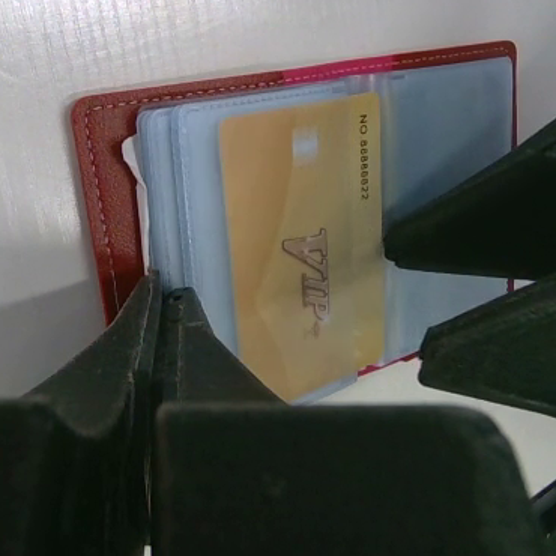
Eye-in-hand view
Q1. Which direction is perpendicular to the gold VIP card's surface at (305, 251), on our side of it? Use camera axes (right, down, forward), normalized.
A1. x=0.58, y=0.26, z=-0.77

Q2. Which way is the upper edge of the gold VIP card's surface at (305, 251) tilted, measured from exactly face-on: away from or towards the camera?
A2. Towards the camera.

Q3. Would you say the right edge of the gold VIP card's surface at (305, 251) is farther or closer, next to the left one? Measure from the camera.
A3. Farther.

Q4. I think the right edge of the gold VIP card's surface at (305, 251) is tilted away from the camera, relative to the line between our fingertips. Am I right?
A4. Yes.

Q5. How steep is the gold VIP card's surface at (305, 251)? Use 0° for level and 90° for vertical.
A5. 1°.

